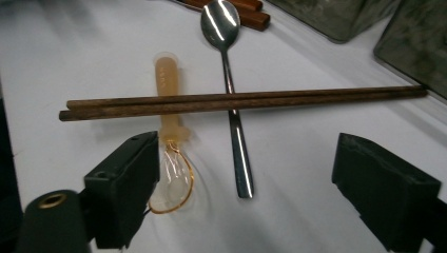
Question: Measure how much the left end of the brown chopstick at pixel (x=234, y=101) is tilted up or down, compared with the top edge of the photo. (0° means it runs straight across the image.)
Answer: Down by 3°

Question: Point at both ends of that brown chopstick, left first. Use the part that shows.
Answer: (x=58, y=112) and (x=426, y=90)

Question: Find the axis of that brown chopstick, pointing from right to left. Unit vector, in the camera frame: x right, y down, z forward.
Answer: x=-1.00, y=0.06, z=-0.03

